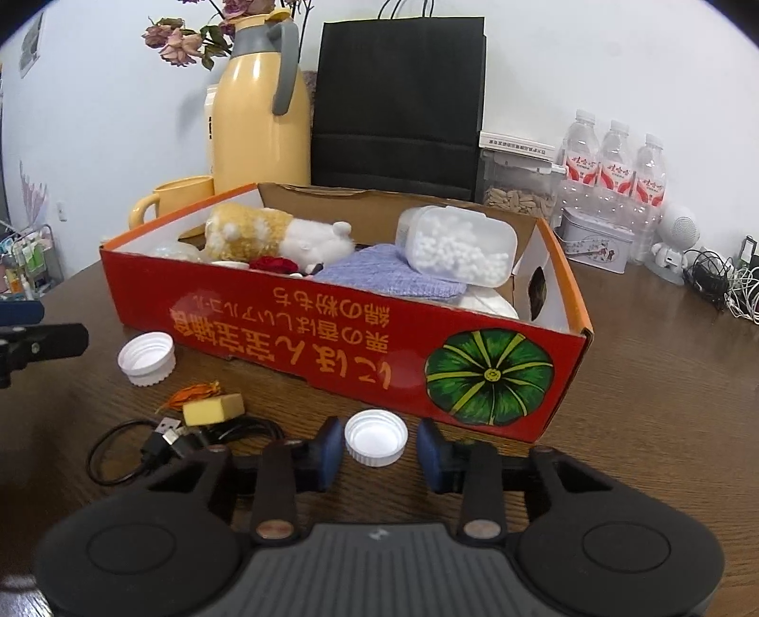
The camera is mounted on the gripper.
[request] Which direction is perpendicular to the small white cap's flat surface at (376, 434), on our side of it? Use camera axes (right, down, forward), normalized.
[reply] x=0.07, y=-0.83, z=-0.55
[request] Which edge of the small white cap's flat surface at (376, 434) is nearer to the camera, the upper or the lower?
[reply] the lower edge
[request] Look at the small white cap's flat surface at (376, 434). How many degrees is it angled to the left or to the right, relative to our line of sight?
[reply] to the right by 4°
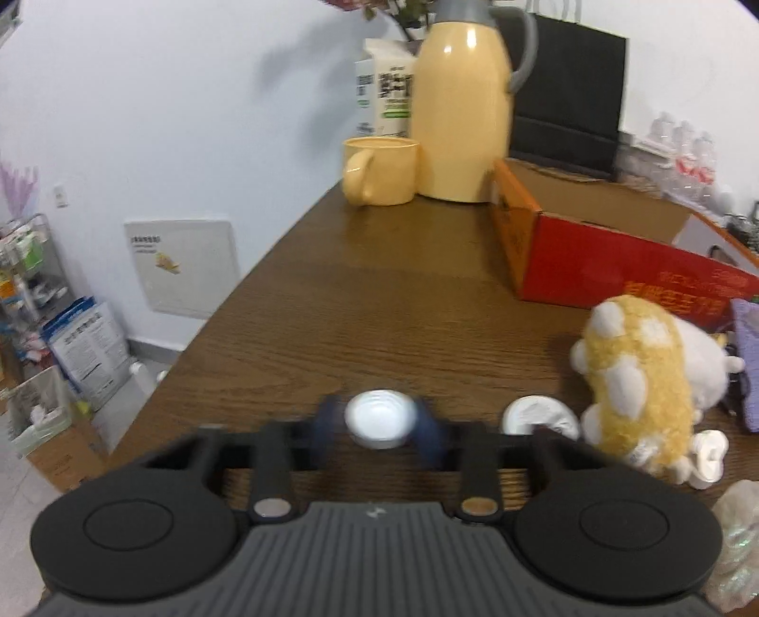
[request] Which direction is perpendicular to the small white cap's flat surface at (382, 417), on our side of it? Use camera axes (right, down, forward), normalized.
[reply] x=-0.04, y=-0.79, z=-0.62
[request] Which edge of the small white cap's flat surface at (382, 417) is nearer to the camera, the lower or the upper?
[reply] the lower edge
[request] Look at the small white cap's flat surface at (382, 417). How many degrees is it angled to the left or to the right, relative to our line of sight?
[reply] to the left by 2°
